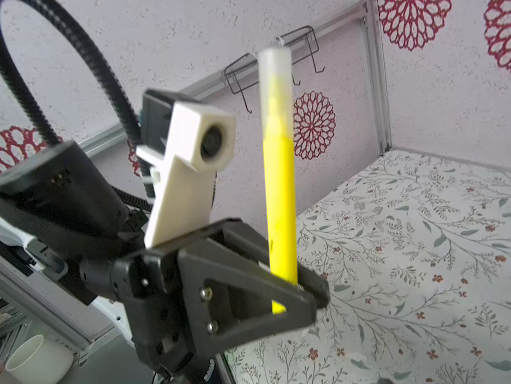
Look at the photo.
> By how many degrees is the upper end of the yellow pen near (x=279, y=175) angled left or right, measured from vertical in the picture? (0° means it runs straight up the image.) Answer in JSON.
{"direction": "left", "degrees": 2}
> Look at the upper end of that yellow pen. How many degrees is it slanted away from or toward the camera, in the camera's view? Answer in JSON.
{"direction": "toward", "degrees": 5}
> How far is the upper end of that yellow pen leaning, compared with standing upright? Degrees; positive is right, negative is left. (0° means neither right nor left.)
20
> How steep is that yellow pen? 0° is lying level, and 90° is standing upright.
63 degrees
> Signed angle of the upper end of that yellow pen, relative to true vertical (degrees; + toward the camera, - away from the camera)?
-19
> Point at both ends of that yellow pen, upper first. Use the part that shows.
(x=274, y=47) and (x=283, y=283)
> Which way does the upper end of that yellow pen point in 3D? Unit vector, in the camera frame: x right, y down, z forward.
x=-0.06, y=-0.99, z=-0.13
